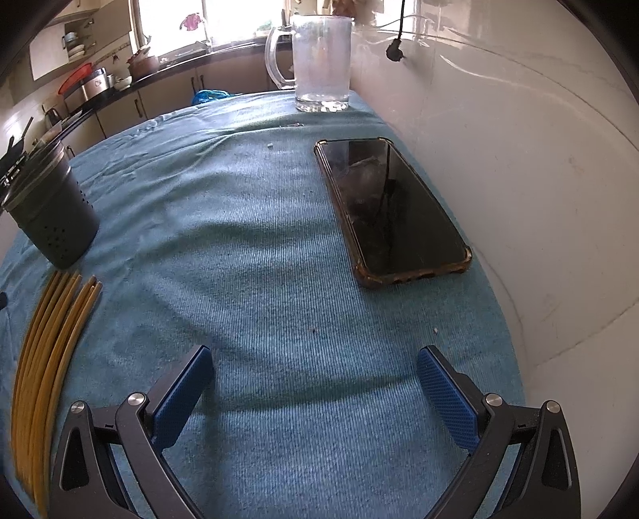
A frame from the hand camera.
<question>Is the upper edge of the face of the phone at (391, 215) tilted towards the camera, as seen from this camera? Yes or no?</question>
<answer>No.</answer>
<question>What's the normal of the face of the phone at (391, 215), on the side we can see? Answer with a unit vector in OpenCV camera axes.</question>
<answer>(-0.06, -0.58, -0.81)</answer>
